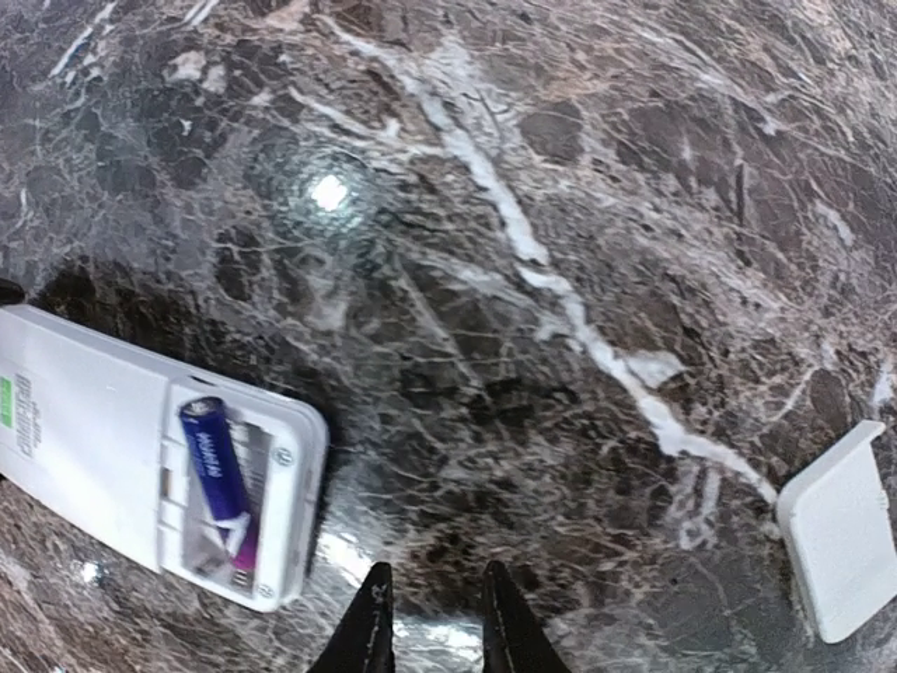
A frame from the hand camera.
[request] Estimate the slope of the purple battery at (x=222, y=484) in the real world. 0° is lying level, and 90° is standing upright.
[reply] 15 degrees
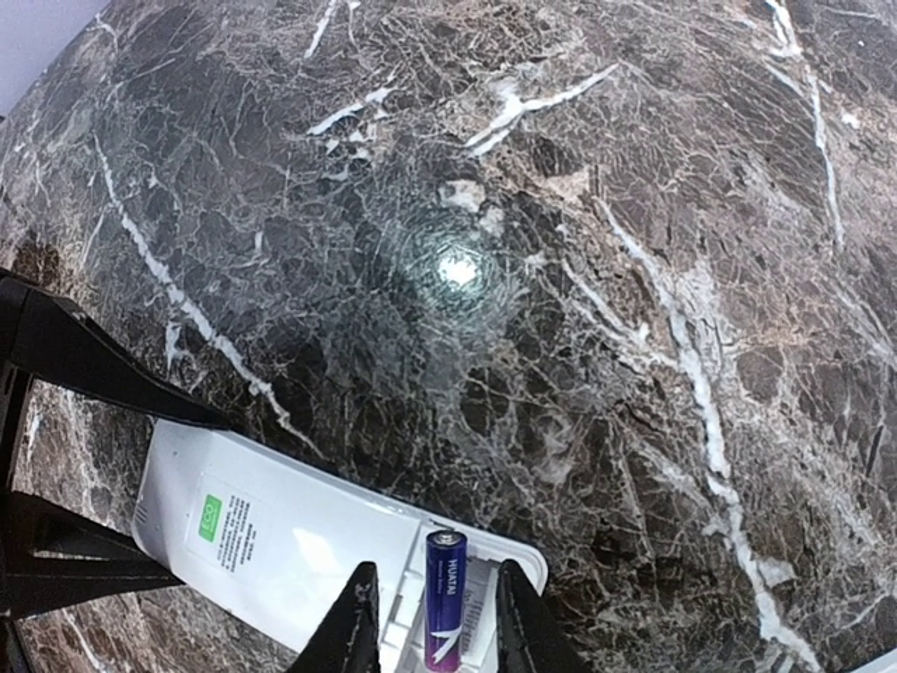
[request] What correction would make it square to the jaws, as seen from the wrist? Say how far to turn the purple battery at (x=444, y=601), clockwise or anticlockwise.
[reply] Turn it anticlockwise by 2 degrees
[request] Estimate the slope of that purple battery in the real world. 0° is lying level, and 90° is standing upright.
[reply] 16 degrees
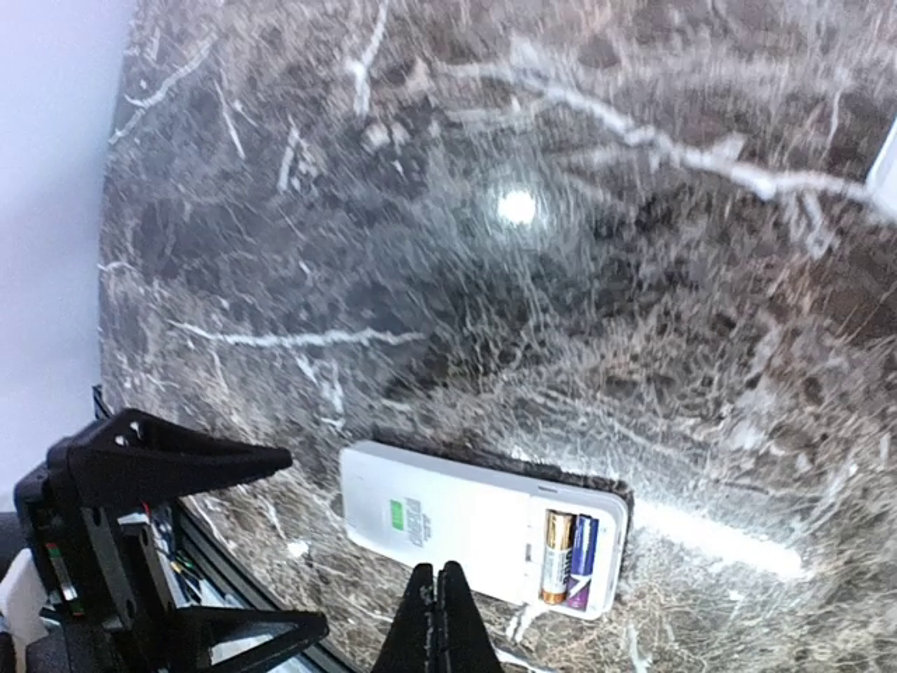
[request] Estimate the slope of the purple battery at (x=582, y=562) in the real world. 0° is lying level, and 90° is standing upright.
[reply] 2 degrees
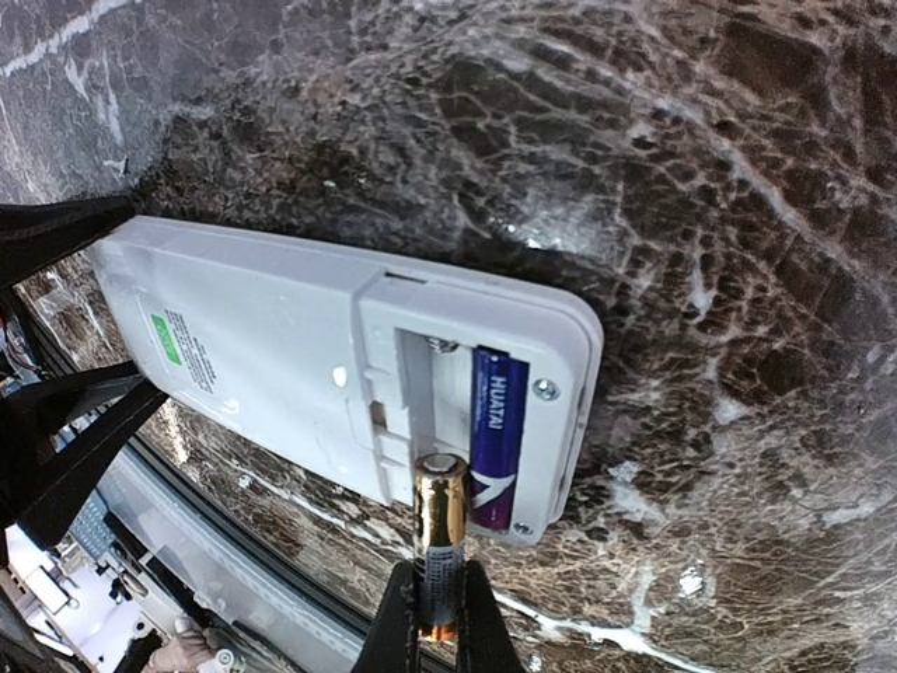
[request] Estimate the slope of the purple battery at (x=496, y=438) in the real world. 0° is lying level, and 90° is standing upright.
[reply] 1 degree
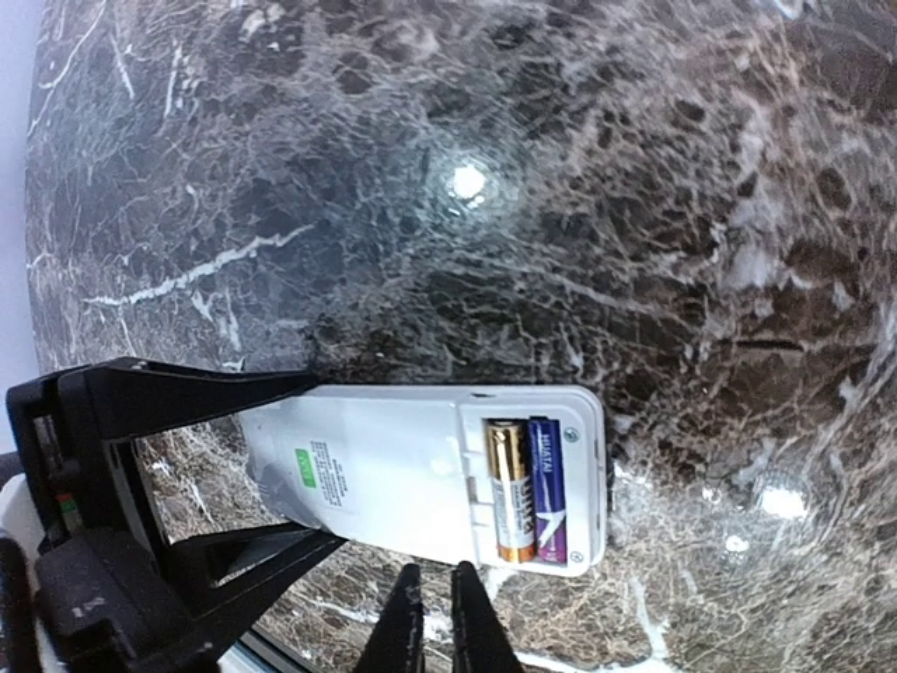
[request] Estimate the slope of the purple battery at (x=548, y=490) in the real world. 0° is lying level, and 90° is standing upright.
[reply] 1 degree
